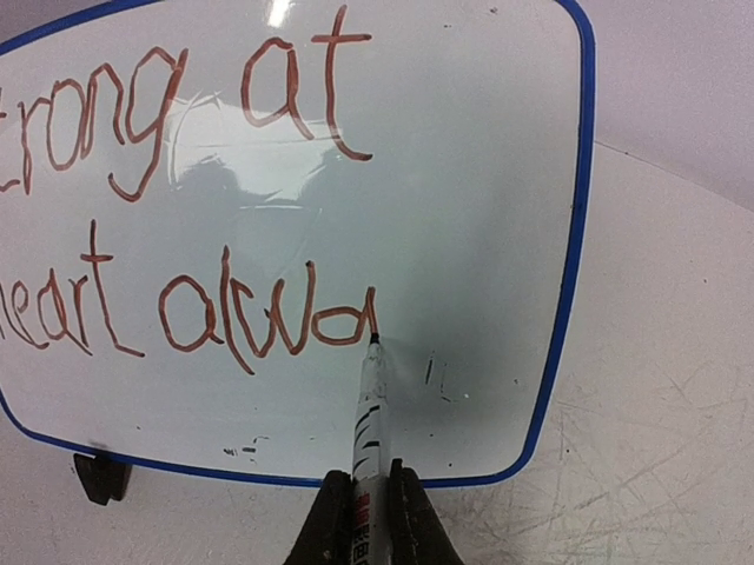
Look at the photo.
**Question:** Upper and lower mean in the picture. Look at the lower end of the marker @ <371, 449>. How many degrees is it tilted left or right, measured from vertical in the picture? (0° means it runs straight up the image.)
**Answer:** 1 degree left

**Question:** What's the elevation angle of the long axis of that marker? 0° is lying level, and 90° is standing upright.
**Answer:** 32 degrees

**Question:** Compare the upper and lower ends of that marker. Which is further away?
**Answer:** the upper end

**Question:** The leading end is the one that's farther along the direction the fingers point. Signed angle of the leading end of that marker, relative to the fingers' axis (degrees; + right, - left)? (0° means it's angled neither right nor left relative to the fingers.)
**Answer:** 2

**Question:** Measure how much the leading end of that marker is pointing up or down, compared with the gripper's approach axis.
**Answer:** 6 degrees down

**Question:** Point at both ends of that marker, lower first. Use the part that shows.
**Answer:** <368, 564> and <374, 334>

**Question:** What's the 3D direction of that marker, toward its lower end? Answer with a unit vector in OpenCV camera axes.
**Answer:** x=0.00, y=0.34, z=-0.94

